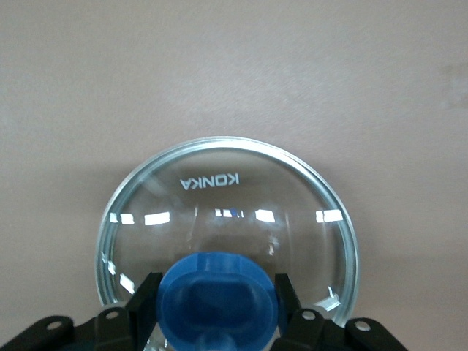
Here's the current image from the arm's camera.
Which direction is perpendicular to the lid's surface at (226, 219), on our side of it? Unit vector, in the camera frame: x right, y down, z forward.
[-0.01, 0.11, -0.99]
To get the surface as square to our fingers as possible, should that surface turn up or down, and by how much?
turn it 2° up
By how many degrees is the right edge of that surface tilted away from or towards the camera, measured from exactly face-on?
2° towards
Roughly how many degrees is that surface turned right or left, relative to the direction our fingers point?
0°
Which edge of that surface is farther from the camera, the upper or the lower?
lower
